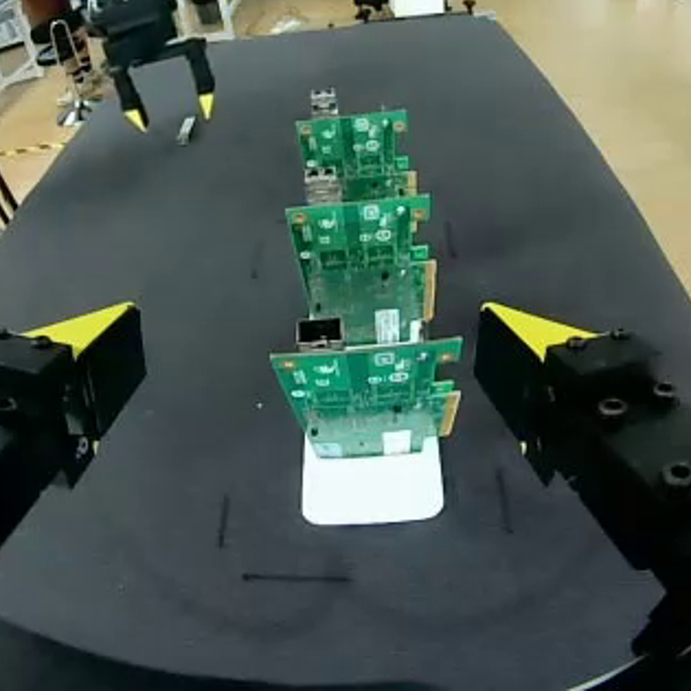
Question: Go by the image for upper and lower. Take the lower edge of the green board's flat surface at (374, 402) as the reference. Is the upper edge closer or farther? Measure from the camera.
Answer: closer

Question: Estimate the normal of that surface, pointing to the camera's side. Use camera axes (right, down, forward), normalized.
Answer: [0.03, 0.84, -0.53]

